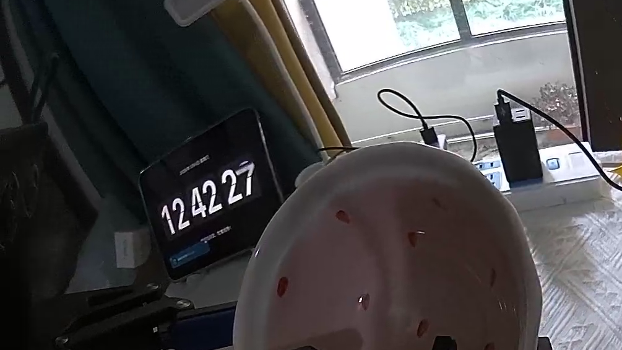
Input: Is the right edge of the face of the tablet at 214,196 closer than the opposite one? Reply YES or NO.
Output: YES
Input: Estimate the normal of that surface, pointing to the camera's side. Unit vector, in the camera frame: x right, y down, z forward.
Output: [-0.34, 0.05, -0.94]
